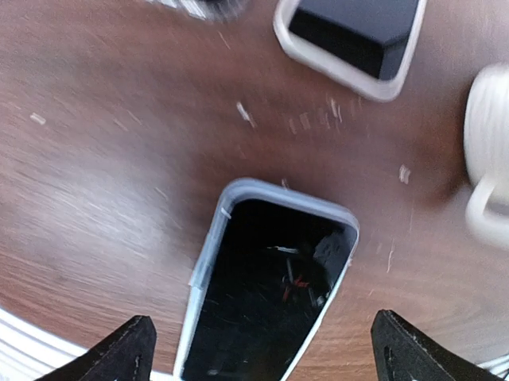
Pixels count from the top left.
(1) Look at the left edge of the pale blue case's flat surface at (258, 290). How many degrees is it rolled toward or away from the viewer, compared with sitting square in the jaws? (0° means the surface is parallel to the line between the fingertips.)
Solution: 7 degrees toward
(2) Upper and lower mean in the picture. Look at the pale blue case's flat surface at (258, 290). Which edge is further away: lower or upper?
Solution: lower
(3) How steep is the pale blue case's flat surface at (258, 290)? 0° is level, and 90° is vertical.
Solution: 1 degree
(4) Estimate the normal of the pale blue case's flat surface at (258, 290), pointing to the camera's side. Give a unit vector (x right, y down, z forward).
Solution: (0.10, 0.21, -0.97)
